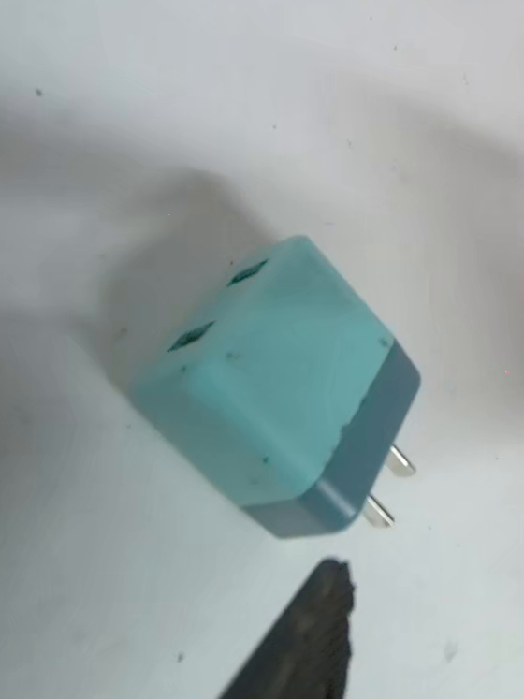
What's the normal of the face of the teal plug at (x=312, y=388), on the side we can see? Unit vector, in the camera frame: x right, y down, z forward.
x=0.56, y=-0.18, z=-0.81
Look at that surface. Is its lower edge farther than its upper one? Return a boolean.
false
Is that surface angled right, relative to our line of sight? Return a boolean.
true
